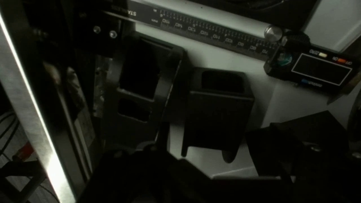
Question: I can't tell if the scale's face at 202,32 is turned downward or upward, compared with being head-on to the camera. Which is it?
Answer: Down

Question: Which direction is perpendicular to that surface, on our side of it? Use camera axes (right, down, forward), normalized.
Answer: [-0.09, 0.51, -0.86]

